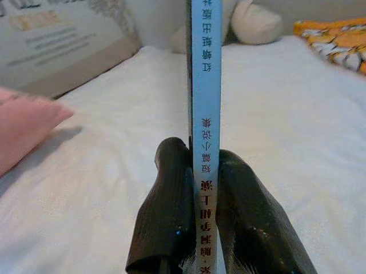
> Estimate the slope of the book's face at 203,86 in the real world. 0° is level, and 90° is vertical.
72 degrees
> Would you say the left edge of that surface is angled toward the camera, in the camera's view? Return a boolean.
true
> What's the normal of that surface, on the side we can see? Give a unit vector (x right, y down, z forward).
[0.10, 0.24, -0.97]
